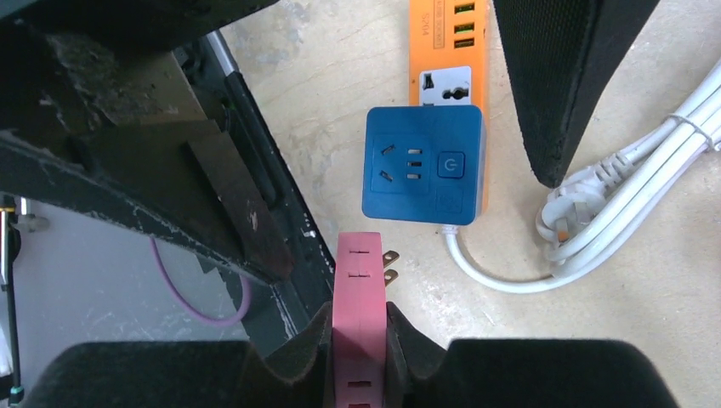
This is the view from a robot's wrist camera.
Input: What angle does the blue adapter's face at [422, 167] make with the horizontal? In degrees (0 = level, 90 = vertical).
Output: 2 deg.
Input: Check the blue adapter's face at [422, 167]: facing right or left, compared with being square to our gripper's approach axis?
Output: Left.
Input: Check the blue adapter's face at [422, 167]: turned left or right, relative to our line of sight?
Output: Left.
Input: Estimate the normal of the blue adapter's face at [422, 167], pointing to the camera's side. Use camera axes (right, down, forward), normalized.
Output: x=-0.38, y=0.10, z=-0.92
